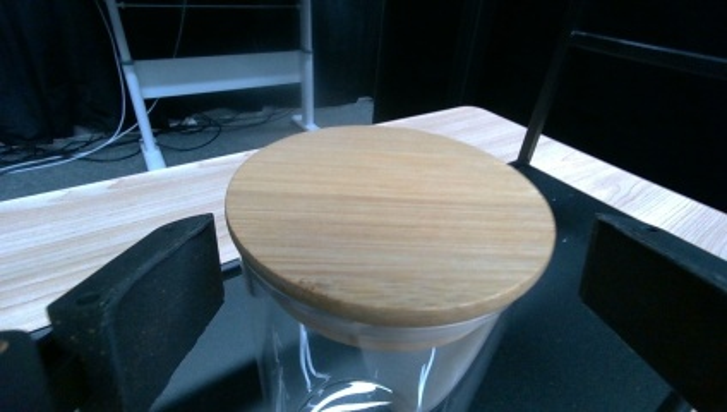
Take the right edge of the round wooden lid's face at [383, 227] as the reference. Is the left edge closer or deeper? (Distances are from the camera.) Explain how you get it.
Normal (right, down, forward): [0.08, -0.82, -0.57]
Result: closer

